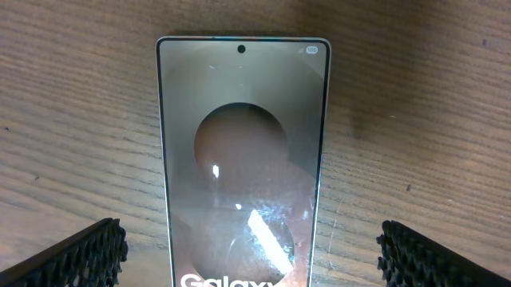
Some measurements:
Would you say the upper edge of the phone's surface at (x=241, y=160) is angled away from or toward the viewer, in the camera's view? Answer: toward
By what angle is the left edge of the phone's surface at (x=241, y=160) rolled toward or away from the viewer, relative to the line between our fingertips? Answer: away by 2°
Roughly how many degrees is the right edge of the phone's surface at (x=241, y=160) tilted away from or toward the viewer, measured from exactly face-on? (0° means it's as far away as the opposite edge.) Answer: toward by 6°
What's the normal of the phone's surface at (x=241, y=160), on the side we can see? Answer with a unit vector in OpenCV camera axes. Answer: (-0.04, 0.26, -0.97)
